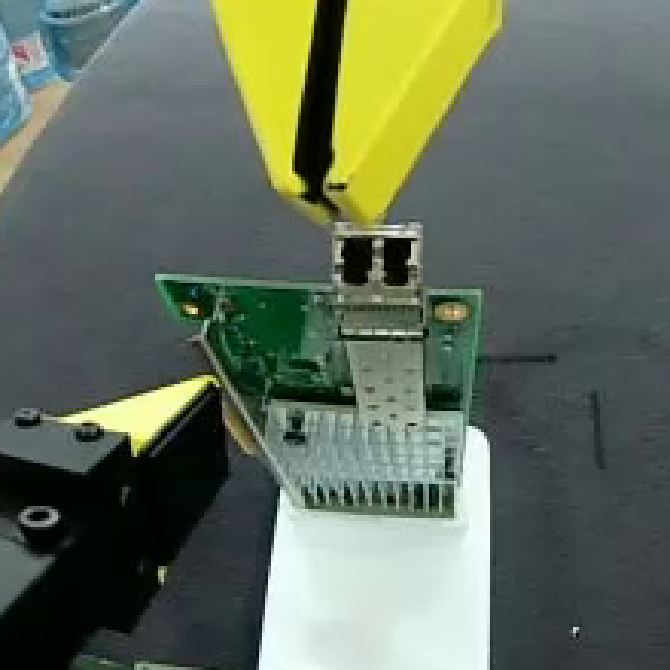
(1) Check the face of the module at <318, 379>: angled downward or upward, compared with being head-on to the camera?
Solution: Down
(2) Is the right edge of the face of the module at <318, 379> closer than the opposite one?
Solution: Yes
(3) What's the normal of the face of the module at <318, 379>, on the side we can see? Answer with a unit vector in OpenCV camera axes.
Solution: [-0.15, 0.78, -0.61]
